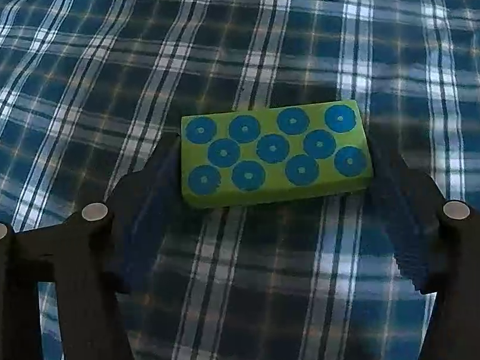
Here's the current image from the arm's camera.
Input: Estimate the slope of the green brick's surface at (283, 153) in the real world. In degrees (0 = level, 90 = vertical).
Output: 3°
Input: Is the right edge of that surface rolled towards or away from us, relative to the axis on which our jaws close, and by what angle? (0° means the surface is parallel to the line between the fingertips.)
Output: away by 2°
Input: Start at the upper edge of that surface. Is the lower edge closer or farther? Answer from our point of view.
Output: closer
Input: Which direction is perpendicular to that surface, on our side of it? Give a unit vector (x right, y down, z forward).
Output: [-0.06, -0.27, -0.96]
